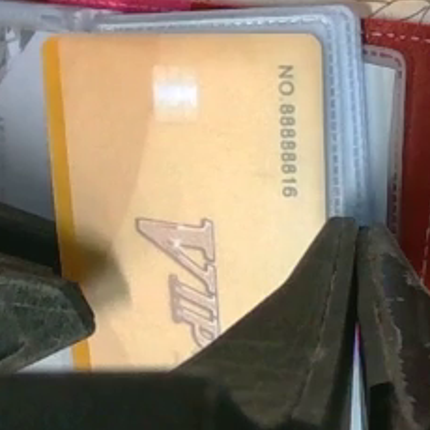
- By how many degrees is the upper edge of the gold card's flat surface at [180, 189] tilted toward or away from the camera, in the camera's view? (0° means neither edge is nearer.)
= toward the camera by 17°
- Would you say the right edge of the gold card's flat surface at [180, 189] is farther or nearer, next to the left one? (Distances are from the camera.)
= nearer
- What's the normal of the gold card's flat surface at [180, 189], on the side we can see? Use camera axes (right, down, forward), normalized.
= (-0.42, 0.29, -0.86)
